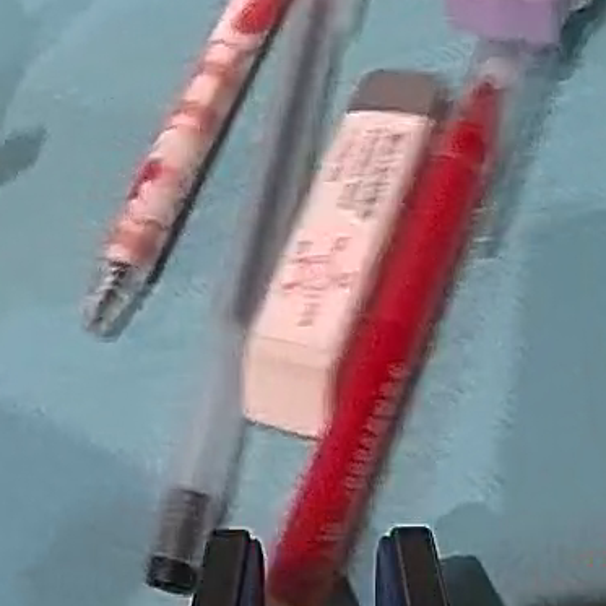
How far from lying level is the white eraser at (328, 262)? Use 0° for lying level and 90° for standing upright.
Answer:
2 degrees
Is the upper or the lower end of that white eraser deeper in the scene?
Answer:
The upper end
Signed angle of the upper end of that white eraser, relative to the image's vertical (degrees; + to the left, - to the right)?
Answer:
-22
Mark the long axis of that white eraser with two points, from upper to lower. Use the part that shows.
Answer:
(395, 97) and (262, 428)
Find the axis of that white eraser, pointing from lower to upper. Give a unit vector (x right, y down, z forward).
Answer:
x=0.36, y=-0.88, z=0.31
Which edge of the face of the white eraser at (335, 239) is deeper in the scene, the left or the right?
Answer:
The left edge
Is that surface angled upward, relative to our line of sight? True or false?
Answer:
True
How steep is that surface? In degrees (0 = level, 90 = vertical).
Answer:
1 degree
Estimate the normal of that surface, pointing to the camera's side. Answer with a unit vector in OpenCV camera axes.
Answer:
x=-0.37, y=-0.48, z=-0.79
